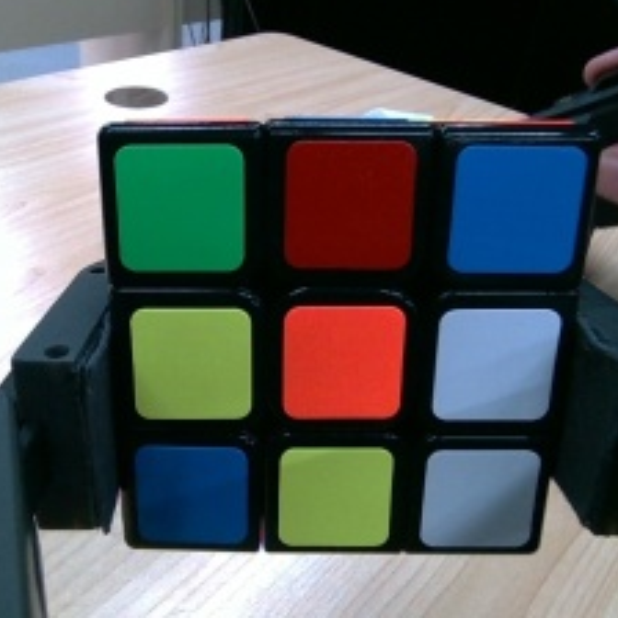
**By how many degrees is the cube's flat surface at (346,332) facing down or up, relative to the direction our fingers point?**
6° up

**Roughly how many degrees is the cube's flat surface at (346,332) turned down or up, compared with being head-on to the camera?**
16° down

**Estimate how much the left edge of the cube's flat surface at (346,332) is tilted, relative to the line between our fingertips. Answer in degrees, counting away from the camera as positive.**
2

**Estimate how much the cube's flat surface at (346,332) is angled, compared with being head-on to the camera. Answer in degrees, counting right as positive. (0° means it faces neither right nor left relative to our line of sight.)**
6

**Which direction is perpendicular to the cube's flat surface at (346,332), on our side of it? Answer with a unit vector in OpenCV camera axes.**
x=0.04, y=0.23, z=-0.97

